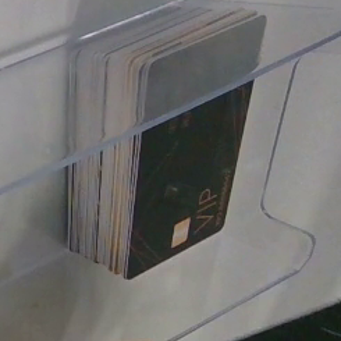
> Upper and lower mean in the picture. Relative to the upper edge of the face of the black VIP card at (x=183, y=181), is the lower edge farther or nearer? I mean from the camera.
farther
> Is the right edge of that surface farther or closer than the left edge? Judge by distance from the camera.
farther
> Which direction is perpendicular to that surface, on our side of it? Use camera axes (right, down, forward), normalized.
x=0.77, y=0.37, z=-0.52
